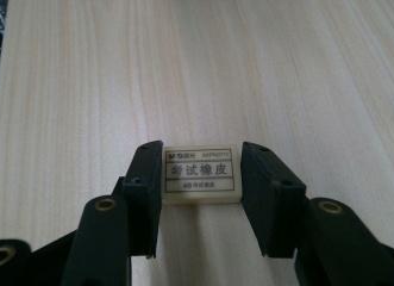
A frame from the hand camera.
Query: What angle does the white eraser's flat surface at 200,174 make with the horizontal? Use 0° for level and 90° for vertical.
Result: 3 degrees
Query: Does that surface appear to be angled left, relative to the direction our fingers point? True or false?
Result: true
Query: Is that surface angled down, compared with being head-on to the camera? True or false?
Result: false
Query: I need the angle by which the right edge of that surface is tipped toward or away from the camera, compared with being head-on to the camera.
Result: 1 degree toward
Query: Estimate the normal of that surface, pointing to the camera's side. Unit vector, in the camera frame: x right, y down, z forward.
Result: x=-0.03, y=-0.30, z=-0.95
